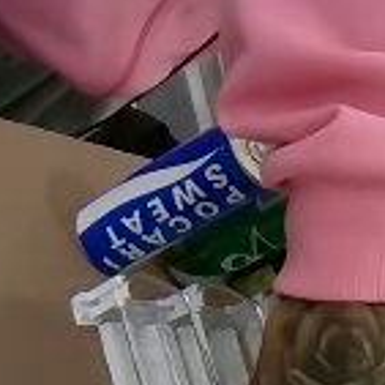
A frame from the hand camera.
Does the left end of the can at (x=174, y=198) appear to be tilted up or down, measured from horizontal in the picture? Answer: down
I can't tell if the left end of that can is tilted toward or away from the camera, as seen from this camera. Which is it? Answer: away
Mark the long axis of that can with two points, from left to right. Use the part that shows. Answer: (x=83, y=250) and (x=266, y=149)
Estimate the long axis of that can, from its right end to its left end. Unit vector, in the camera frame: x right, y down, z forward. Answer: [-0.77, 0.40, 0.50]
